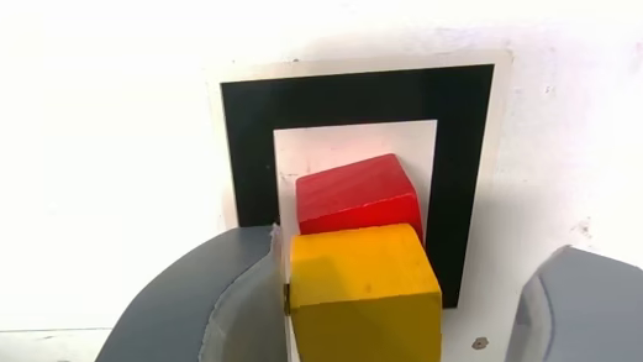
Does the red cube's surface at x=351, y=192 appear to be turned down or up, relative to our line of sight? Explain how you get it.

Normal (right, down, forward): (-0.24, -0.88, -0.42)
Result: up

